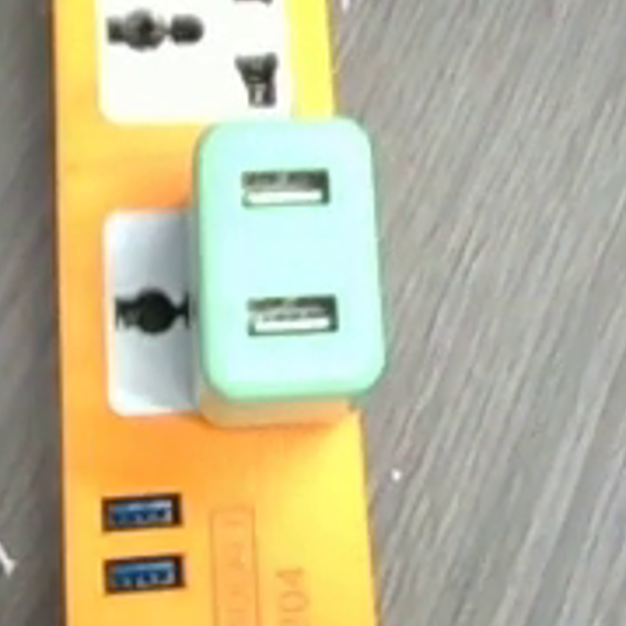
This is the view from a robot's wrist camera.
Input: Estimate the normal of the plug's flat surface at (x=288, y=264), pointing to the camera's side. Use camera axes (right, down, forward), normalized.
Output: (0.11, -0.14, -0.98)
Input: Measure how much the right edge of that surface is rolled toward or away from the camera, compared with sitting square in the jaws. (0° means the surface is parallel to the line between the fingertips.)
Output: Away by 7°
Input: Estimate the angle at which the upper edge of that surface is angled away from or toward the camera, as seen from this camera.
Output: Away by 10°
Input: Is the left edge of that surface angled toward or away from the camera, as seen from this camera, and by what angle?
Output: Toward by 5°
